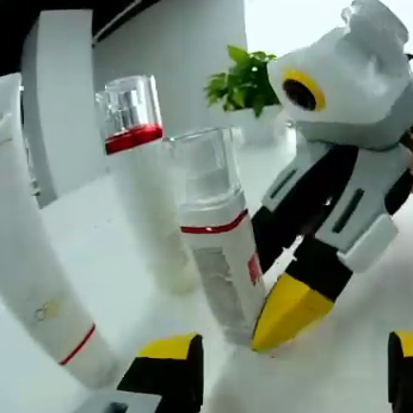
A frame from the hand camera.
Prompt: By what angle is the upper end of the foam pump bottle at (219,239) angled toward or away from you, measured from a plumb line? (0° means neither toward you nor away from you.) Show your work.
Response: Ends: upper (197,131); lower (251,345)
Axis, lower to upper (right, down, forward): x=-0.22, y=-0.93, z=-0.28
Up: x=-0.22, y=-0.92, z=-0.34
Result: 4 degrees away from me

